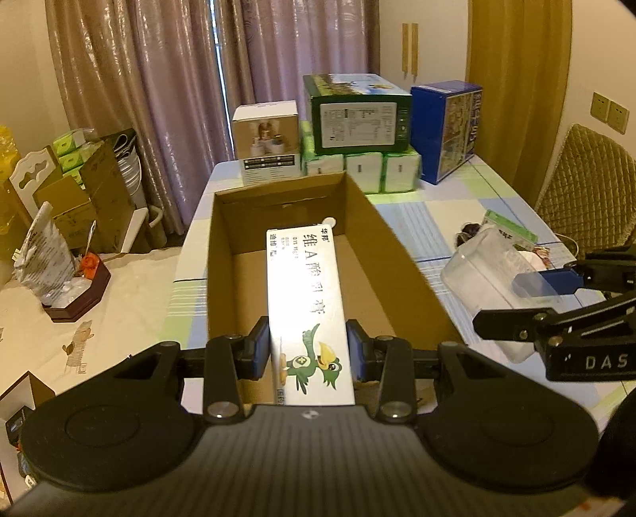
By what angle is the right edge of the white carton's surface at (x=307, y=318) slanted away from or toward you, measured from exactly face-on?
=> toward me by 3 deg
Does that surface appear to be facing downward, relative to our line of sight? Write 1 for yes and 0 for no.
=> 0
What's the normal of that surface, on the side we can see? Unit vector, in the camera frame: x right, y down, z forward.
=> [-0.02, -0.46, -0.89]
